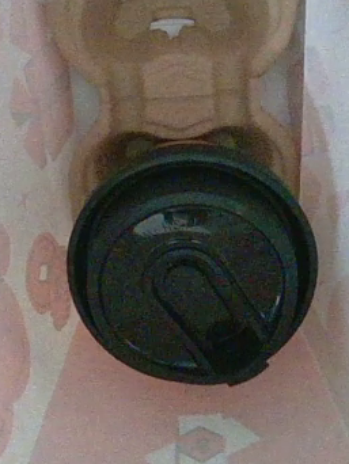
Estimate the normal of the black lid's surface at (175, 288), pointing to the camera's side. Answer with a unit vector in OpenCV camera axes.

x=-0.11, y=0.36, z=-0.93

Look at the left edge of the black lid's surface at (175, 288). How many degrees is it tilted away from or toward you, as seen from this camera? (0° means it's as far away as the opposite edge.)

7° away

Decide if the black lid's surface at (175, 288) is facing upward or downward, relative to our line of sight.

Down

